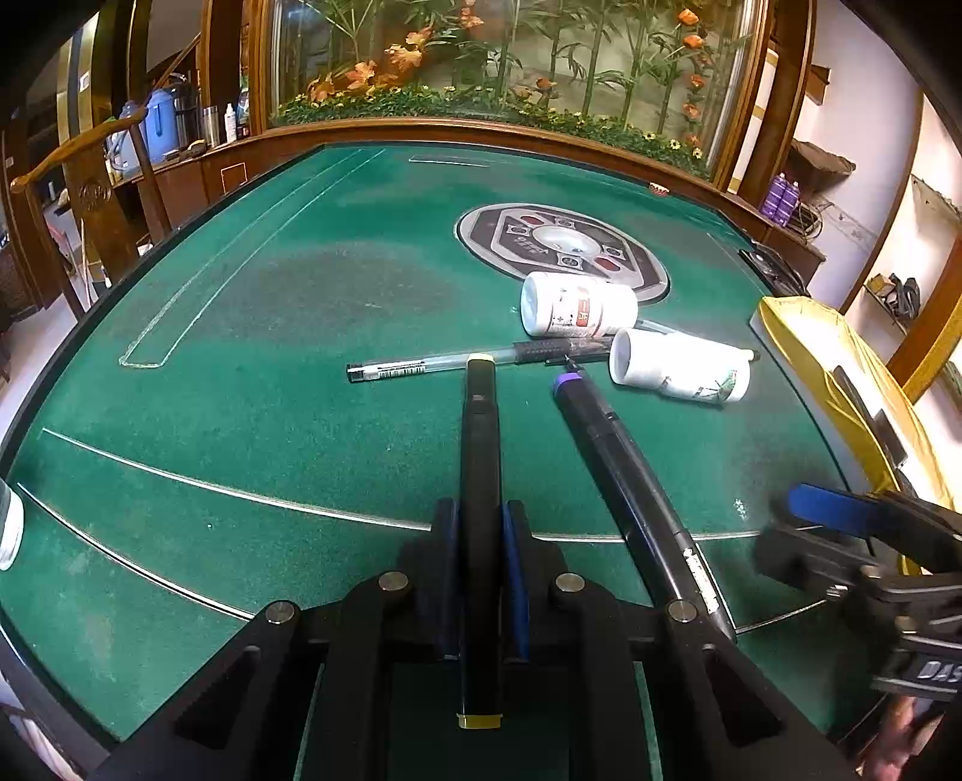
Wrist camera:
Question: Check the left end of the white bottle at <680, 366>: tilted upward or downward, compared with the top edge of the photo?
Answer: Upward.

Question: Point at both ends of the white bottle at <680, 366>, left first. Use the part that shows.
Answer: <609, 353> and <749, 382>

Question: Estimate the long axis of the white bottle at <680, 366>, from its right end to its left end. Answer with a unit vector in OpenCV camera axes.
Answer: [-0.99, -0.13, 0.03]

